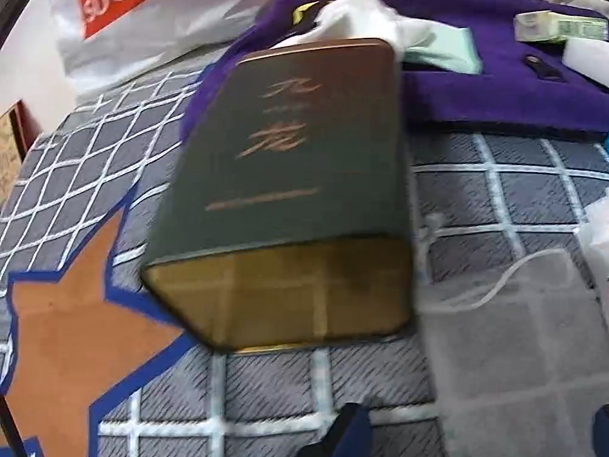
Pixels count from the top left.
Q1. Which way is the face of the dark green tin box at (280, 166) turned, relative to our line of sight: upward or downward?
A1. upward

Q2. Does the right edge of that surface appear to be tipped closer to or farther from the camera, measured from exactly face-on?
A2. closer to the camera

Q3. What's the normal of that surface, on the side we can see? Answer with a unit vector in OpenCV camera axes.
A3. (-0.19, -0.63, -0.75)

